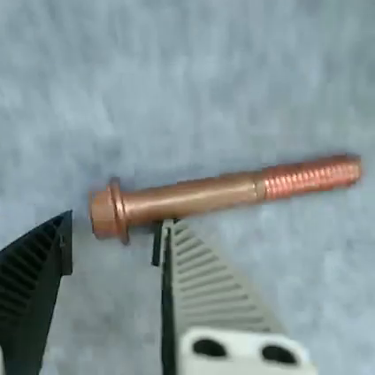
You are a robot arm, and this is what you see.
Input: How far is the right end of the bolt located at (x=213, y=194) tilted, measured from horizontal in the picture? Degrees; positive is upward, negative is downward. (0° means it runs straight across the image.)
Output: 10
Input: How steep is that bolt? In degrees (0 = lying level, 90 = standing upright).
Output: 2°
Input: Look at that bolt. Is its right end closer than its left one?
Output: No
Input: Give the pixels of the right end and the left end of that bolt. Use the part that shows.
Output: (x=362, y=167) and (x=89, y=217)
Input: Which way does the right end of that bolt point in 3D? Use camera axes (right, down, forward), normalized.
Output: (0.97, -0.19, 0.16)
